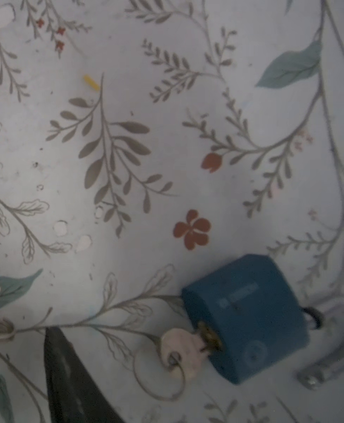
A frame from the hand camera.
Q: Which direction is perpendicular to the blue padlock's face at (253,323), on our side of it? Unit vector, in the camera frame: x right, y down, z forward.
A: x=0.60, y=-0.03, z=-0.80
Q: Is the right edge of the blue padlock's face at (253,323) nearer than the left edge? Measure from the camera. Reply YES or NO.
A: NO
